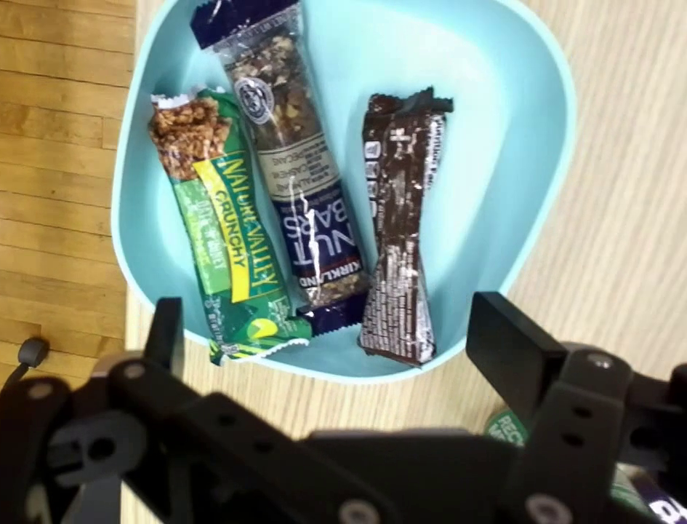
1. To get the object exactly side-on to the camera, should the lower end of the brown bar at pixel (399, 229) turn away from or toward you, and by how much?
turn it toward me by 4°
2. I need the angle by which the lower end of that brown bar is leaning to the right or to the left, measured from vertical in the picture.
to the left by 2°
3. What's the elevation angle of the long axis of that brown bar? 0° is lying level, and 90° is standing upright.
12°
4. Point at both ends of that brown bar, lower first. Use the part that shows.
(393, 364) and (405, 88)
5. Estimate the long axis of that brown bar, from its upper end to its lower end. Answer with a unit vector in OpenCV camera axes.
(-0.03, 0.99, 0.13)
